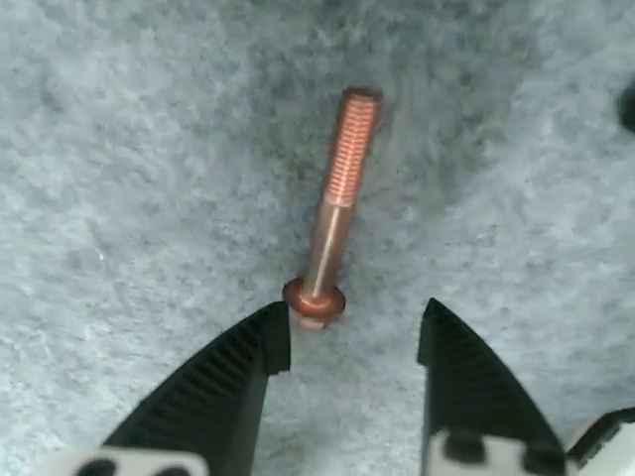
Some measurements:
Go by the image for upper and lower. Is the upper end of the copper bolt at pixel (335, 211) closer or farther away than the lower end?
Closer.

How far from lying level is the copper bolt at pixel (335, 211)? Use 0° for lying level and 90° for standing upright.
4°.

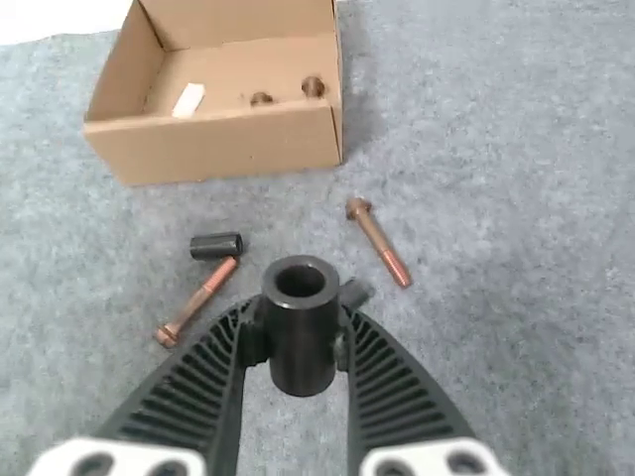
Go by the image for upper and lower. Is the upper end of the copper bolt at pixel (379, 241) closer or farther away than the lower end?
Farther away.

